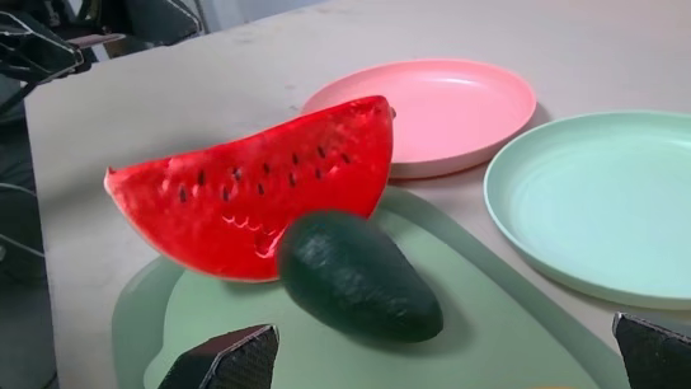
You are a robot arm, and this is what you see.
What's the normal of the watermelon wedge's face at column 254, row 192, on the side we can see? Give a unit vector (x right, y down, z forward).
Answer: [0.26, 0.00, -0.96]
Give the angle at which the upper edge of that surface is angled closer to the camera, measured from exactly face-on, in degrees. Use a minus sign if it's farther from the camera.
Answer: 0
